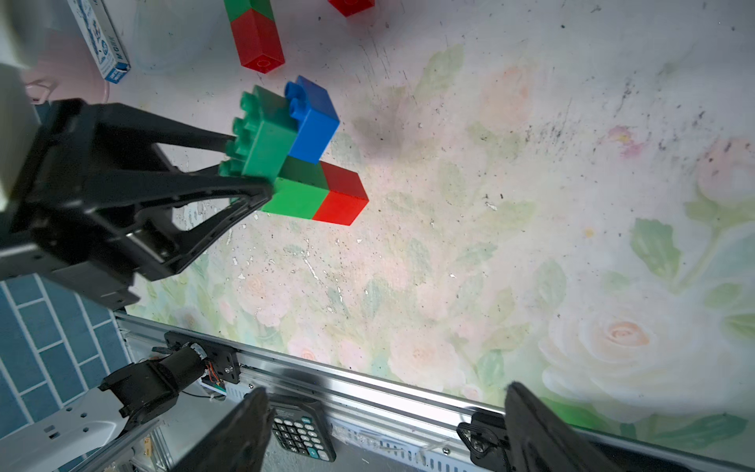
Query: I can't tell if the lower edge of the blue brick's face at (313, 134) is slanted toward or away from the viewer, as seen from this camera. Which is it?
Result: Away.
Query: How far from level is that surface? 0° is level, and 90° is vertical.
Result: 59°.
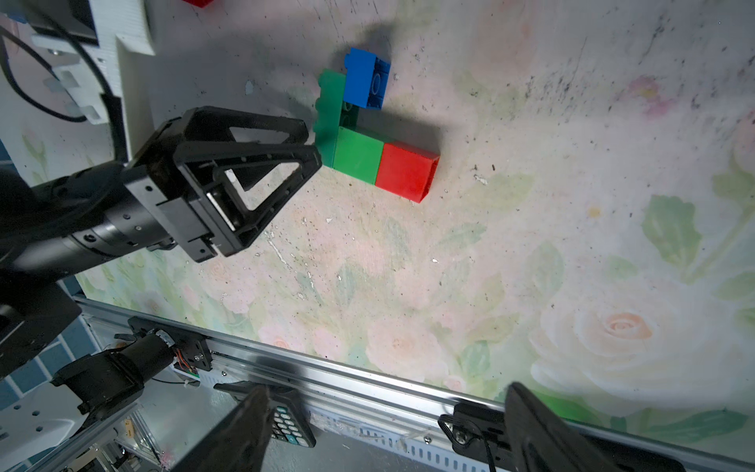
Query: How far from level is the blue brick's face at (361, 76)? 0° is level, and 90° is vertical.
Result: 4°.
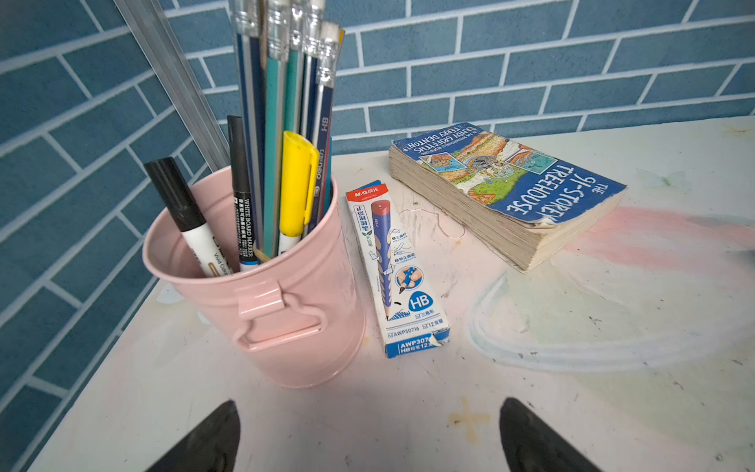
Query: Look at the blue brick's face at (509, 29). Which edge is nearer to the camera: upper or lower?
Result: Upper.
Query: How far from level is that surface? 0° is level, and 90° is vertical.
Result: 88°.
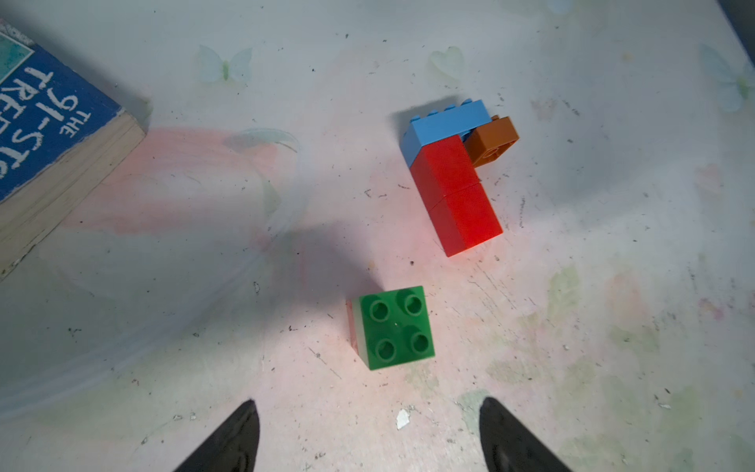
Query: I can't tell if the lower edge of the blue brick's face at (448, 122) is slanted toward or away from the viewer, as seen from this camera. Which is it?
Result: Toward.
